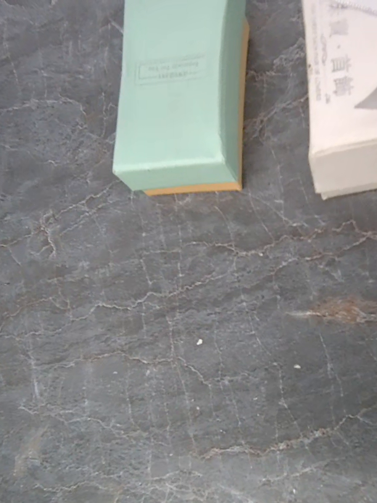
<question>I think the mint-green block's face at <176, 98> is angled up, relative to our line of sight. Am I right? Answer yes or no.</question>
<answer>Yes</answer>
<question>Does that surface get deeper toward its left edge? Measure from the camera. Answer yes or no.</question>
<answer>Yes</answer>
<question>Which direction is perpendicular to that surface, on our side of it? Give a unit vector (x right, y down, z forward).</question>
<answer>(-0.44, -0.31, -0.84)</answer>
